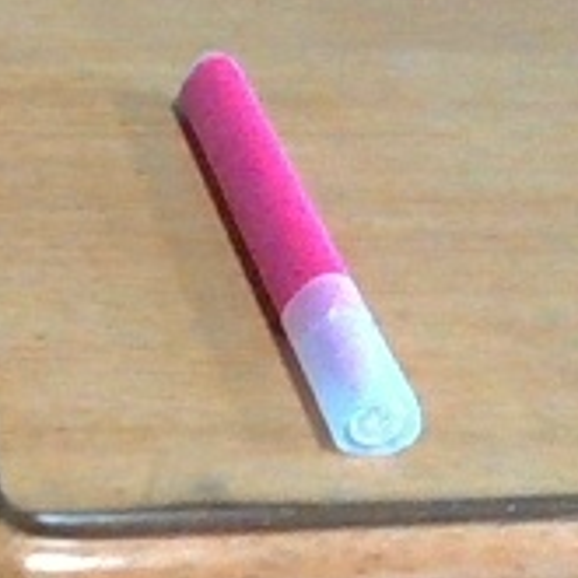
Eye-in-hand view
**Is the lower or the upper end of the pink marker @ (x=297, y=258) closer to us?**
lower

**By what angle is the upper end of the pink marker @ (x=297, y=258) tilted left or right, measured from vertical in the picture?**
27° left

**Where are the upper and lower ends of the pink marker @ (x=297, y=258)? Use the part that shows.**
(x=197, y=60) and (x=395, y=452)

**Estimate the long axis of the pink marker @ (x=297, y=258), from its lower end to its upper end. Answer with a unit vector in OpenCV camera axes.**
x=-0.28, y=-0.57, z=0.77

